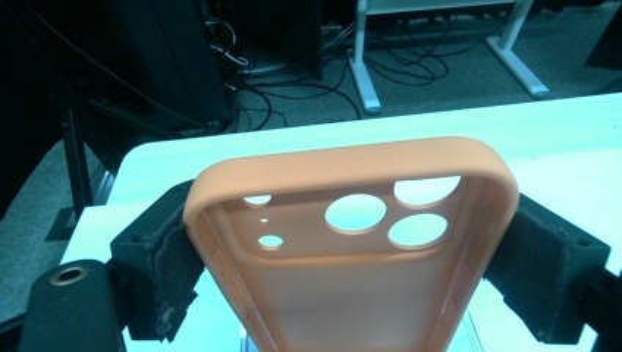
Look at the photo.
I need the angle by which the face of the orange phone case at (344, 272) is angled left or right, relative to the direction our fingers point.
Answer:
0 deg.
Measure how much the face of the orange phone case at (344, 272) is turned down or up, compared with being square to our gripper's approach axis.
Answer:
19 deg down.
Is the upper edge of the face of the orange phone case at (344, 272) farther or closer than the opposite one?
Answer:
Closer.
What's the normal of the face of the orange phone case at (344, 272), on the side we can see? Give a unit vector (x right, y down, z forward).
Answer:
[-0.01, 0.60, -0.80]
